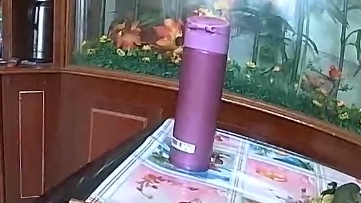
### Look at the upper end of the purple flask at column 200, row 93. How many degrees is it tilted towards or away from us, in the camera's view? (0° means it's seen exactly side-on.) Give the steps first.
Ends: upper column 208, row 15; lower column 188, row 170
Axis, lower to upper (right, down, forward): (0.15, -0.97, -0.18)
Result: 9 degrees towards

